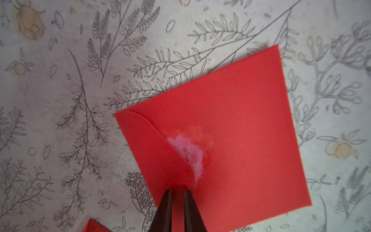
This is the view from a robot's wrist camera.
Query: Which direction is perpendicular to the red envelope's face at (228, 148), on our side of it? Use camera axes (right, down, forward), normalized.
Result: x=0.01, y=0.13, z=-0.99
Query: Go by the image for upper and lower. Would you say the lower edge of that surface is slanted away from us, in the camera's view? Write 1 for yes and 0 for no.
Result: 1
